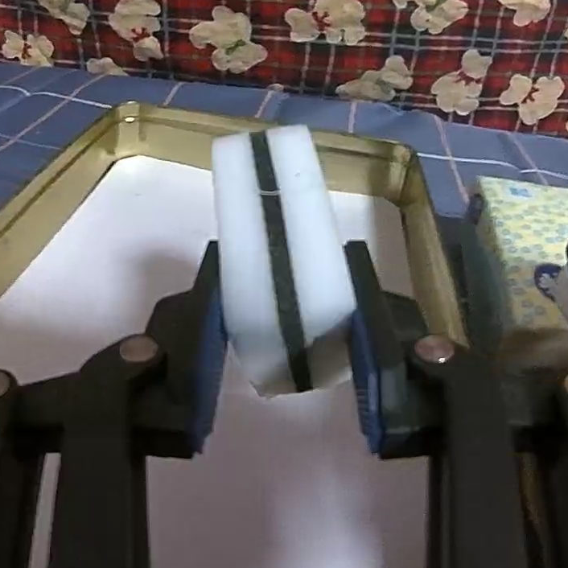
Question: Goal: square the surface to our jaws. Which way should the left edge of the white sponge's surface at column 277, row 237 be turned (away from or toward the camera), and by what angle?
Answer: turn it 4 degrees toward the camera

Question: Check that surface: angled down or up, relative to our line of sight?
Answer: up

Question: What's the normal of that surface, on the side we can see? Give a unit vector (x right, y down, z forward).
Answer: (-0.06, -0.48, -0.87)

